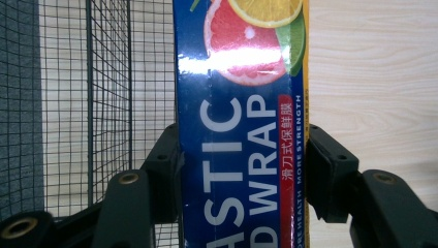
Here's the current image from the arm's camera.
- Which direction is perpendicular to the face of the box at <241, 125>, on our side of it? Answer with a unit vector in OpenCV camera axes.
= x=-0.02, y=0.03, z=-1.00
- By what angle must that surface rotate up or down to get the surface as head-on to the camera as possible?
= turn it up by 2 degrees
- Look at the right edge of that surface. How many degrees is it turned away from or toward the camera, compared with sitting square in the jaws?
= toward the camera by 1 degree
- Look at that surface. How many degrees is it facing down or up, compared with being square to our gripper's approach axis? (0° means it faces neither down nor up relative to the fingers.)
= up by 16 degrees
